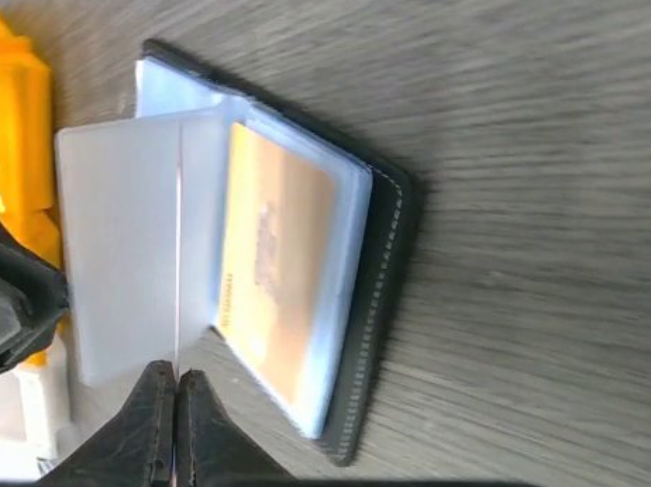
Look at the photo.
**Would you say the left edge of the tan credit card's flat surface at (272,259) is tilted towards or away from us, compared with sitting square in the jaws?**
Away from us.

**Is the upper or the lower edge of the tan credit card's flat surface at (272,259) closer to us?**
The upper edge.

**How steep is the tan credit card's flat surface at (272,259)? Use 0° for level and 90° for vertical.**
1°.

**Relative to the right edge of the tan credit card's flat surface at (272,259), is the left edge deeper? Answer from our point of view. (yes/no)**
Yes.

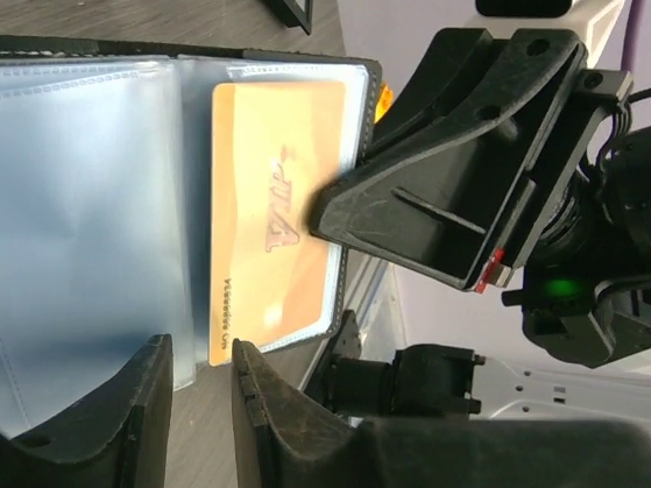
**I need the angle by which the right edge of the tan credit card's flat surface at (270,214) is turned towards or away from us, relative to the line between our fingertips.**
35° away from us.

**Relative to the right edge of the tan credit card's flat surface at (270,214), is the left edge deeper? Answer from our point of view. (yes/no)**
No.

